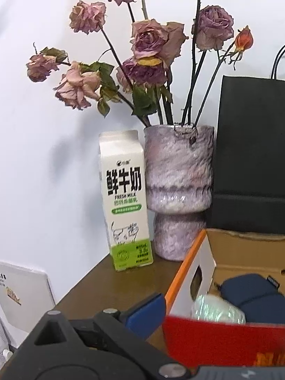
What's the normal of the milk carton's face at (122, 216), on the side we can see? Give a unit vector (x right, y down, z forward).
[0.23, 0.15, -0.96]
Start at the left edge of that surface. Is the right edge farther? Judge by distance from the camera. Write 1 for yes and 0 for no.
1
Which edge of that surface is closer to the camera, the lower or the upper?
upper
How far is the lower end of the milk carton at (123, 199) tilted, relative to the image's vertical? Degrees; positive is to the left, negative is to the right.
-4
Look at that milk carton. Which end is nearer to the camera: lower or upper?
upper
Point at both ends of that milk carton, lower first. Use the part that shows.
(131, 268) and (121, 130)
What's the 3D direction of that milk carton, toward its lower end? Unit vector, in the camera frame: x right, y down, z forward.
[0.07, 0.99, 0.15]
